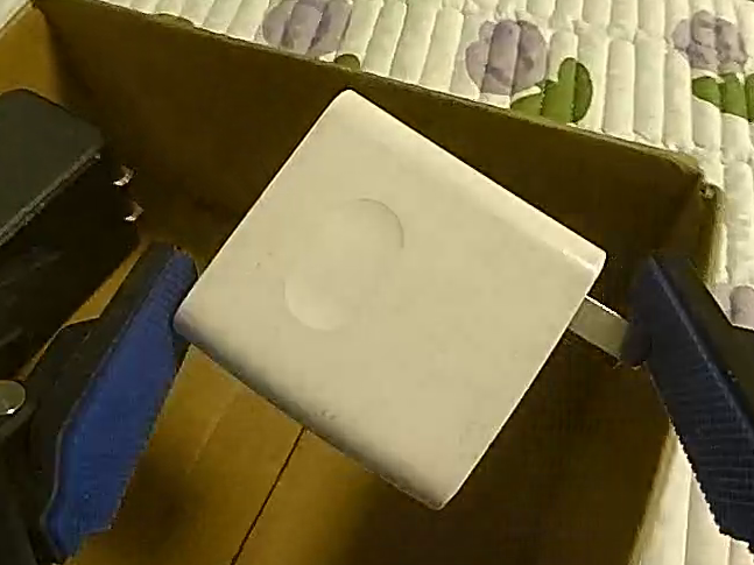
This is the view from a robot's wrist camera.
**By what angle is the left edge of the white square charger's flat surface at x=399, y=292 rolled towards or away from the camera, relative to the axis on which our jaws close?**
3° towards.

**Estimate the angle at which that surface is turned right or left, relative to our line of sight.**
2° right.

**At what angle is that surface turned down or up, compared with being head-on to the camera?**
8° up.

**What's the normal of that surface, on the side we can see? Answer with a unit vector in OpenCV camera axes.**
(0.00, -0.16, -0.99)

